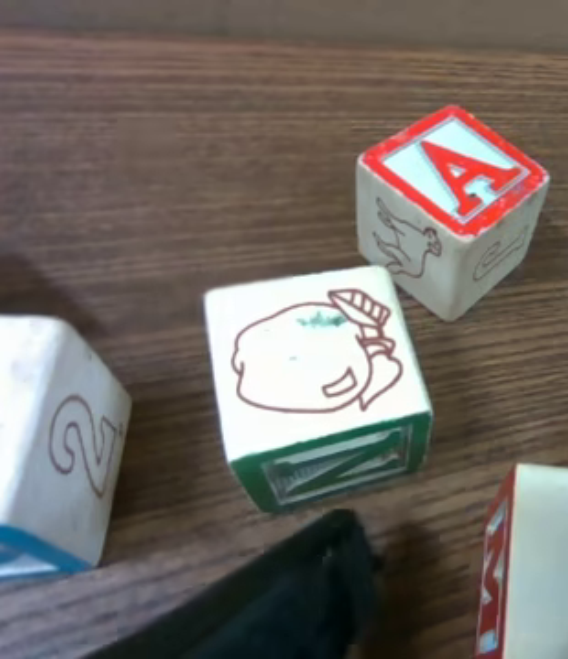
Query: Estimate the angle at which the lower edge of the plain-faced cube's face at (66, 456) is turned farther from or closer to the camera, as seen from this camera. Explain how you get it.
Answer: Normal (right, down, forward): x=0.97, y=-0.05, z=-0.22
Result: 3 deg closer to the camera
